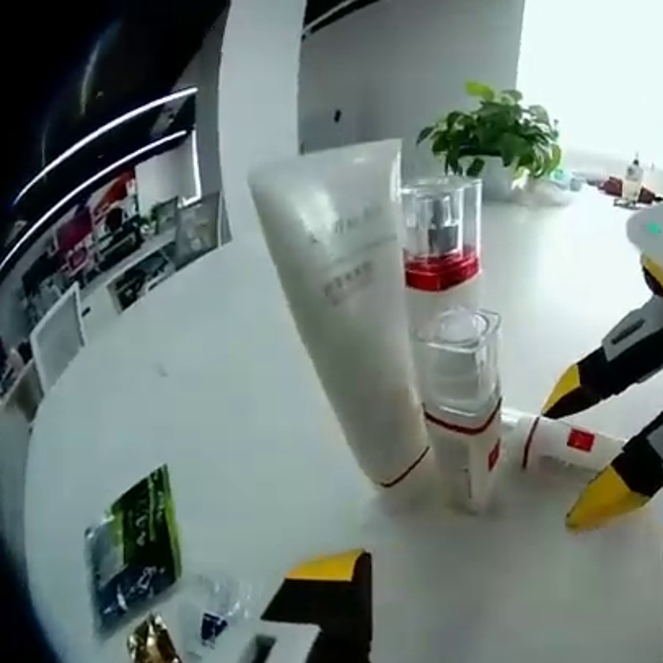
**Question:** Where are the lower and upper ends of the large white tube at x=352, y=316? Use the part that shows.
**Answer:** x=401, y=482 and x=328, y=147

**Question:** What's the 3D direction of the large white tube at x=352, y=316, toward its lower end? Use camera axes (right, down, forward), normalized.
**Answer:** (0.26, 0.86, 0.44)

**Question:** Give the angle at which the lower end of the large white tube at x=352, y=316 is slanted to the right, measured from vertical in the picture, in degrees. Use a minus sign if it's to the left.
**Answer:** 12

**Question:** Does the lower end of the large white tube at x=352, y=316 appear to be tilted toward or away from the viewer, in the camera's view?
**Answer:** away

